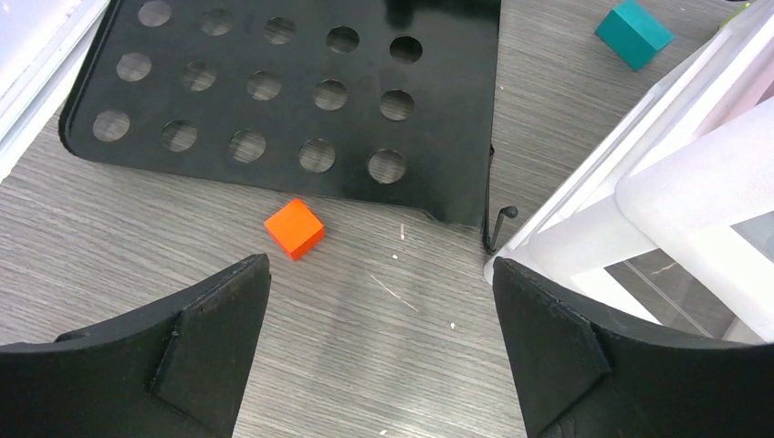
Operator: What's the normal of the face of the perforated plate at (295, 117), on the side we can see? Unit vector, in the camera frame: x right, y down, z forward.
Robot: (0.11, -0.32, -0.94)
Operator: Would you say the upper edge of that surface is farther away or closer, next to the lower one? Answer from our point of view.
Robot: farther away
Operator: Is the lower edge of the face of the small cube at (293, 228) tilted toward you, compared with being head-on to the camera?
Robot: yes
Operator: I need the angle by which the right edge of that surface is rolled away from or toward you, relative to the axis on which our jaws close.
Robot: away by 8°
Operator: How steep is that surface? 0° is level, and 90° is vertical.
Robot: 3°
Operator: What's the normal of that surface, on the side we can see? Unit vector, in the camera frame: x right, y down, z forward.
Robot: (0.14, -0.26, -0.96)
